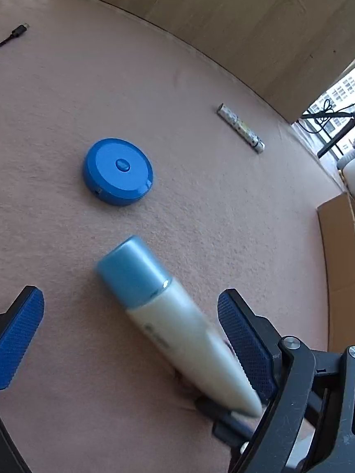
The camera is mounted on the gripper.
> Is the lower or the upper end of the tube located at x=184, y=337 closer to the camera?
The upper end
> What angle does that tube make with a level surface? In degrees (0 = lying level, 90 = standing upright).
4 degrees
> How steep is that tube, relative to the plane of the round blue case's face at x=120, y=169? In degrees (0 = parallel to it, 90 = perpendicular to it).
5 degrees
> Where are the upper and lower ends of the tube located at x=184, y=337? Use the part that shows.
x=110, y=251 and x=260, y=416
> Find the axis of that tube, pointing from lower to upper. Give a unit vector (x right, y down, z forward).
x=-0.64, y=-0.76, z=-0.08
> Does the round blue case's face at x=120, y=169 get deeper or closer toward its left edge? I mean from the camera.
Closer
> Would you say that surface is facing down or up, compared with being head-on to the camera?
Up
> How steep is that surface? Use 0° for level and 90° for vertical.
1 degree
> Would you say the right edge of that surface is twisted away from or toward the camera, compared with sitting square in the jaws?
Away from the camera
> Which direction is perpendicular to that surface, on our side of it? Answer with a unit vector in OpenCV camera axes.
x=0.58, y=-0.31, z=-0.75
